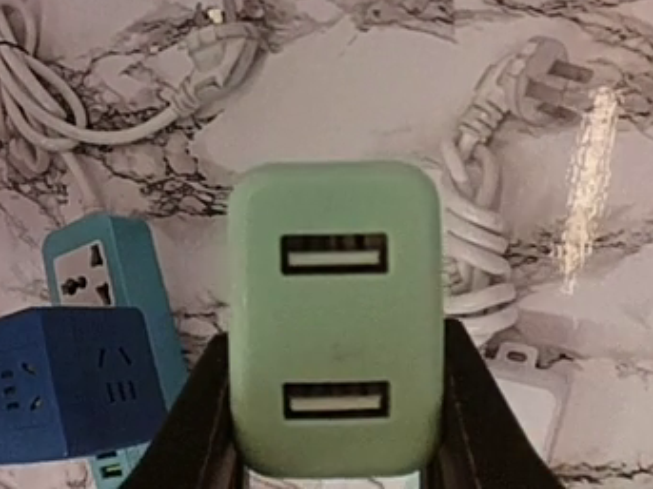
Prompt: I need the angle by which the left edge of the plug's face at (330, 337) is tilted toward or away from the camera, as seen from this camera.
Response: Away from the camera by 2 degrees.

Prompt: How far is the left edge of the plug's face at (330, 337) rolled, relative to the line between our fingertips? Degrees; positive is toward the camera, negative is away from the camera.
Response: -4

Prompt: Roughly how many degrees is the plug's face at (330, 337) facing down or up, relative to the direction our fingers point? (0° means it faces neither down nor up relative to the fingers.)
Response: Up by 40 degrees.

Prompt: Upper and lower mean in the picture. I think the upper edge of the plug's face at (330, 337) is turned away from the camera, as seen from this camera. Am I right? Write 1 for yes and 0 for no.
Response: 0

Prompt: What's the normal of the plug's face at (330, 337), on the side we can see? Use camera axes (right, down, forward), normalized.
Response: [-0.05, 0.08, -1.00]

